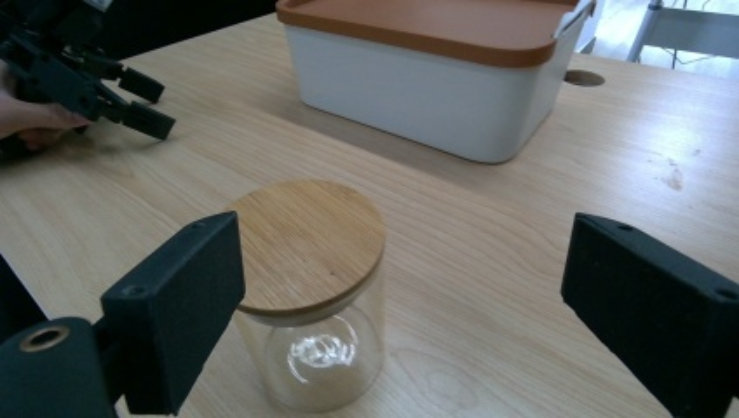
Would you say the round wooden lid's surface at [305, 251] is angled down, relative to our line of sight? no
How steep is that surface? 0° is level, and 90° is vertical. 0 degrees
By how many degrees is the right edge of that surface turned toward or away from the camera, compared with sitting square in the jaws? toward by 2 degrees
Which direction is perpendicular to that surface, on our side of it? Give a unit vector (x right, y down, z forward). x=-0.03, y=-0.76, z=-0.65
